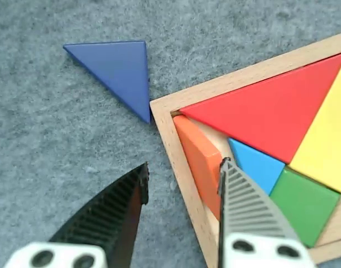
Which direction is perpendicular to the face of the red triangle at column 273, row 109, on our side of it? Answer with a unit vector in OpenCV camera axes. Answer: x=-0.01, y=0.05, z=-1.00
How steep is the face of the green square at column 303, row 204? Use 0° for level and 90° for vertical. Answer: 0°
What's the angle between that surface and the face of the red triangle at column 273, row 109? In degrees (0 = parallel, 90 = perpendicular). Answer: 1°
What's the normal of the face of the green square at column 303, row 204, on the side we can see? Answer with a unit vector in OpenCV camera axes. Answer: x=-0.01, y=0.06, z=-1.00
